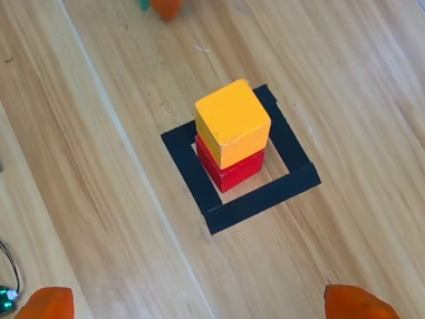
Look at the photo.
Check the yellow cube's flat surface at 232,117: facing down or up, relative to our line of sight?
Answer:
up
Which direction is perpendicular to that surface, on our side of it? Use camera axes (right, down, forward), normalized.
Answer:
x=-0.03, y=-0.41, z=-0.91
